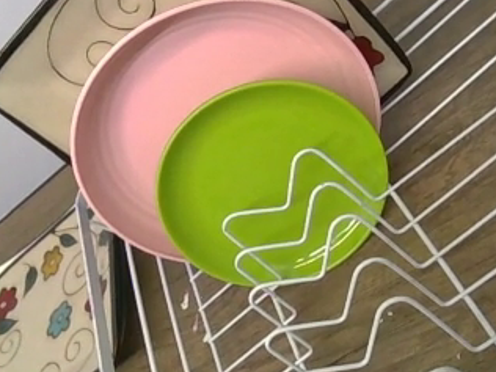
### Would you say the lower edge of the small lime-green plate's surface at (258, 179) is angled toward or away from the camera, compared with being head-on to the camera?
away

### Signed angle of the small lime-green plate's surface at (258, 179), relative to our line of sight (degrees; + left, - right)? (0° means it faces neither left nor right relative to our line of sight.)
-3

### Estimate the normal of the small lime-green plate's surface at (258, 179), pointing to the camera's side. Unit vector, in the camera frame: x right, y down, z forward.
(0.03, 0.39, -0.92)

